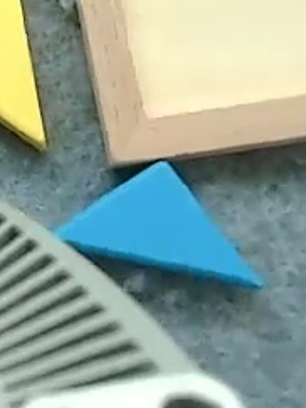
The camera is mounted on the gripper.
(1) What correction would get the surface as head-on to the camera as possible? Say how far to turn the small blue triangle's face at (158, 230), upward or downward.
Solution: Turn it downward by 7 degrees.
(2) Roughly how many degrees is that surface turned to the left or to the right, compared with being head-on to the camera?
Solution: To the right by 7 degrees.
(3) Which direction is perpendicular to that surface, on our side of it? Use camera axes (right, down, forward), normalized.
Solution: x=0.12, y=-0.15, z=-0.98
